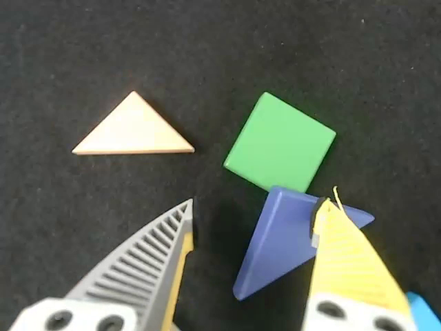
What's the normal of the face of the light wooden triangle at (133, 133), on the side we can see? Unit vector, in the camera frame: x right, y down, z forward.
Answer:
x=0.04, y=-0.06, z=-1.00
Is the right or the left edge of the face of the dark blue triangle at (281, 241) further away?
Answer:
Right.
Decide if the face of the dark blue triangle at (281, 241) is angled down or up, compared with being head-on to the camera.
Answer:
Down.
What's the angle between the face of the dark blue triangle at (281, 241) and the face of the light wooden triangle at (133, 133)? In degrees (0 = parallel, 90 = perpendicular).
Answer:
16 degrees.
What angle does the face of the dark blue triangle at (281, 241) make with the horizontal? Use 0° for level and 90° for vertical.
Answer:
18 degrees.
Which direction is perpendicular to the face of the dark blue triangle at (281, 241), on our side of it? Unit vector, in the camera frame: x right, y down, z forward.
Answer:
x=0.16, y=0.19, z=-0.97
